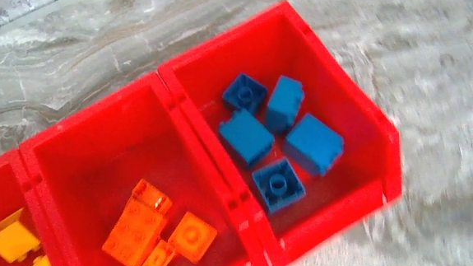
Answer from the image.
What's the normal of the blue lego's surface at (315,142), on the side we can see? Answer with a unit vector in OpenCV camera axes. [-0.01, -0.36, -0.93]
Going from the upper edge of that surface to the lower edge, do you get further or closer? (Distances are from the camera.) closer
